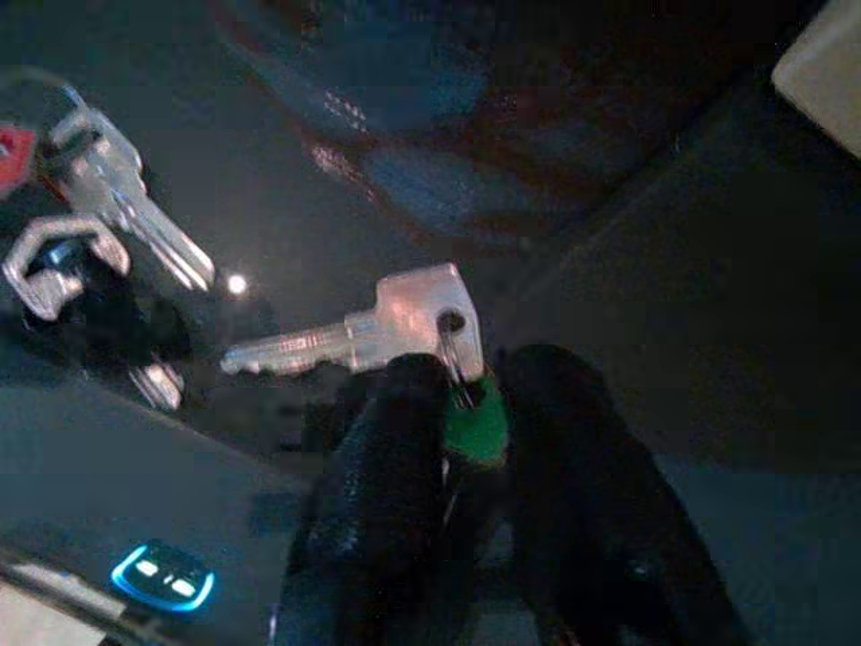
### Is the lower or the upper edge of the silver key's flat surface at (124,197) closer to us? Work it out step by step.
Normal (right, down, forward): (0.18, -0.16, -0.97)
Result: Lower

